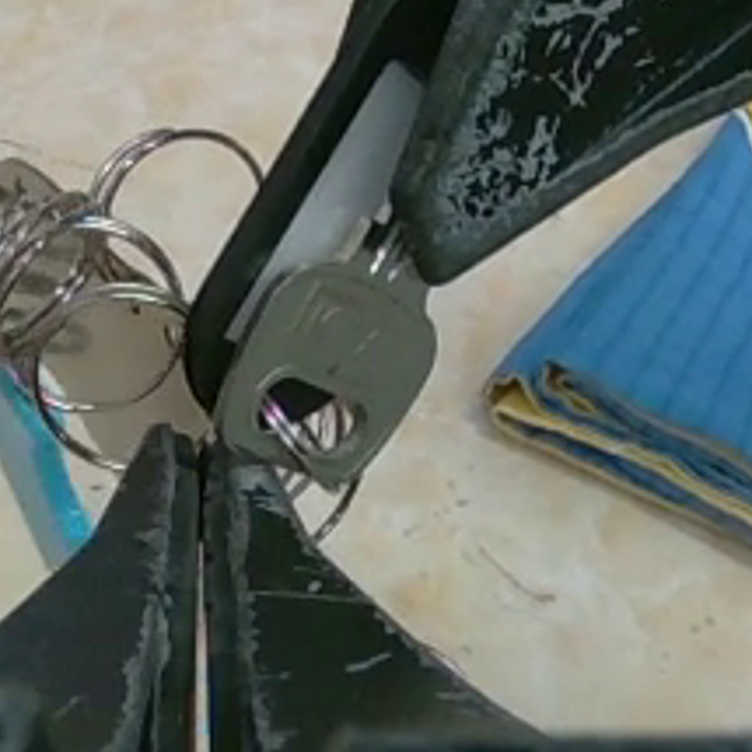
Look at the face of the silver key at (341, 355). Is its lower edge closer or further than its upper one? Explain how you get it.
Normal (right, down, forward): x=0.57, y=0.48, z=-0.67
Result: further
